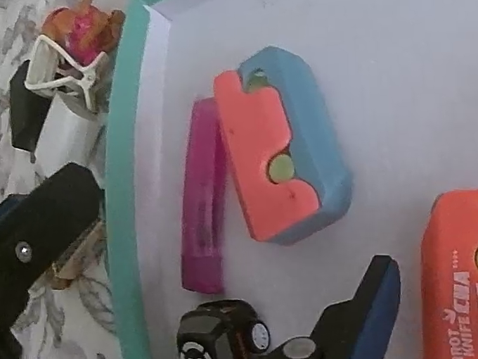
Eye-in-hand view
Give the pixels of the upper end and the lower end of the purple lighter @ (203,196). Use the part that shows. (212,98) and (203,294)
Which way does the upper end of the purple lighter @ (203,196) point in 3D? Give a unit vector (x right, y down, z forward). x=0.06, y=-0.98, z=0.18
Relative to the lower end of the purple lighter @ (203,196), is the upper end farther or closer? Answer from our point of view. Farther
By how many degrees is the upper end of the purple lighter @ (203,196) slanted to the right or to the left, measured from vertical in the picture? 3 degrees to the right
